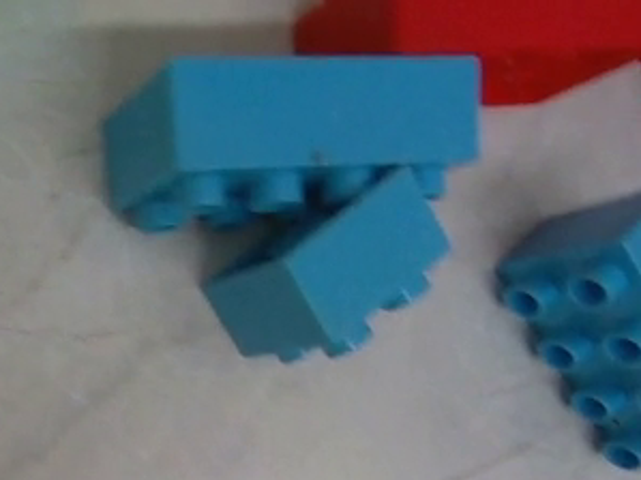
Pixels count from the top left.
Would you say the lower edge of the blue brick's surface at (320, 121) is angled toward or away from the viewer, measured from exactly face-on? Toward.
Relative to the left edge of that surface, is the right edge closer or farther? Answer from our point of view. Farther.
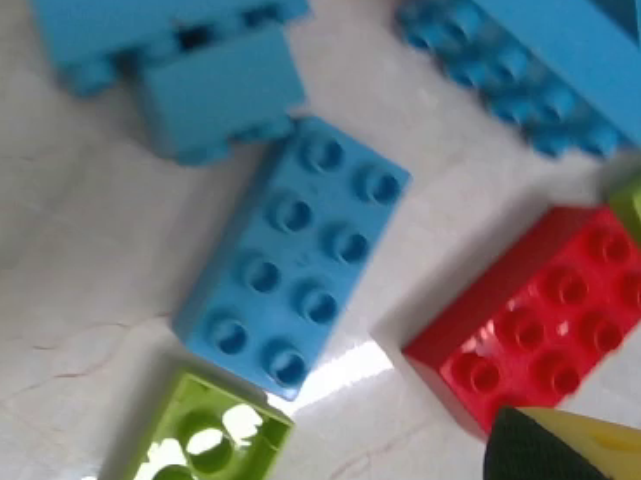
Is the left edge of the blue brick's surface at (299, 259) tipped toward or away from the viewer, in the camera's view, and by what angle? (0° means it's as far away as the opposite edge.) Toward by 19°.
